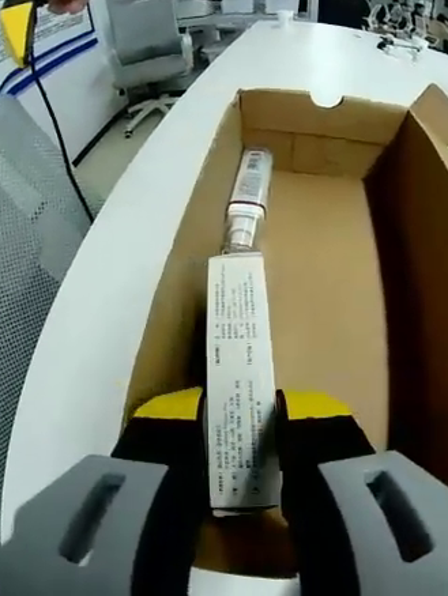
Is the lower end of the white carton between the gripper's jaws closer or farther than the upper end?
Closer
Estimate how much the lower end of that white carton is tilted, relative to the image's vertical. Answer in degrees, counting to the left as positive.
-2
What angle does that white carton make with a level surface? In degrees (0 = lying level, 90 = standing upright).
5 degrees
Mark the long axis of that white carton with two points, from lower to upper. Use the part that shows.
(243, 509) and (233, 254)
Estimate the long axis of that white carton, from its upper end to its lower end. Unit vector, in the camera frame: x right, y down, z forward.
[0.00, 0.84, -0.55]
